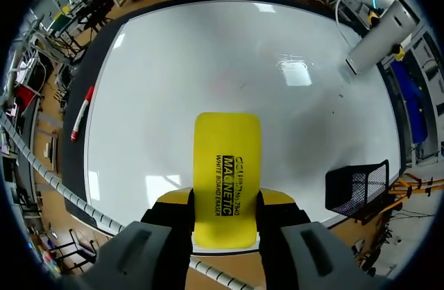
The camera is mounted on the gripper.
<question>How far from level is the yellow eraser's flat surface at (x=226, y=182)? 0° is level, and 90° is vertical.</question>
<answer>3°</answer>
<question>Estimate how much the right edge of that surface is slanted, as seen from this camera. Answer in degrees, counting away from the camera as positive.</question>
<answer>2</answer>
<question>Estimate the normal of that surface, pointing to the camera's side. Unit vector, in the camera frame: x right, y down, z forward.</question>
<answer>x=0.00, y=-0.07, z=-1.00</answer>
